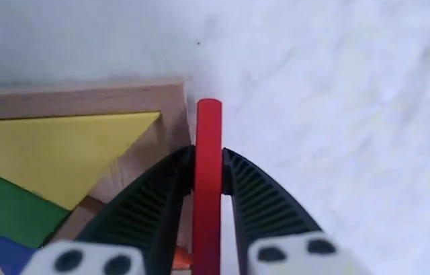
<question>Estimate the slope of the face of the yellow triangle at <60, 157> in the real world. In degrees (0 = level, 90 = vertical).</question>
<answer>5 degrees</answer>
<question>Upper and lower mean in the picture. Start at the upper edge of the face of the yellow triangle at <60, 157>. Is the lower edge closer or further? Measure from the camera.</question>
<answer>further</answer>
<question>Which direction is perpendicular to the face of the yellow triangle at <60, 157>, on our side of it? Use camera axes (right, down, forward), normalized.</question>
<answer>x=0.07, y=0.53, z=-0.84</answer>
